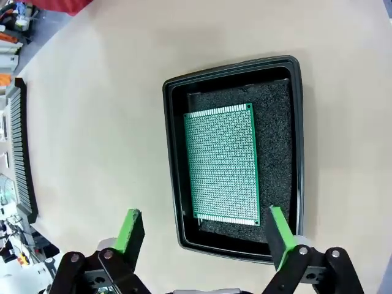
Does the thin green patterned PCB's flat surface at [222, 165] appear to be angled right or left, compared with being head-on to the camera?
Left.
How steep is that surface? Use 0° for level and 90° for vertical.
2°.
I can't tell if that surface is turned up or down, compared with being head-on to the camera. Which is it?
Down.
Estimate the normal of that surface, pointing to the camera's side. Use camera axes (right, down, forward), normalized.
x=-0.51, y=0.08, z=-0.85
